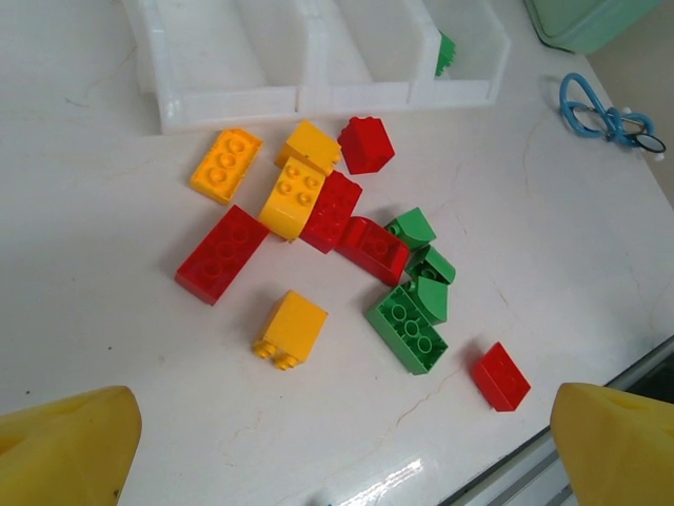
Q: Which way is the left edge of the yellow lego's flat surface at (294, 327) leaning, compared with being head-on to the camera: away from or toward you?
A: Toward me
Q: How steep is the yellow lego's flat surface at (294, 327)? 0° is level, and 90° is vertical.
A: 2 deg
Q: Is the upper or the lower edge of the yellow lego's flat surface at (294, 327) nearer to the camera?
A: The lower edge
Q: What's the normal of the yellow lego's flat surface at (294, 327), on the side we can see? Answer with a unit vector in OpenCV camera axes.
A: x=0.39, y=-0.33, z=-0.86
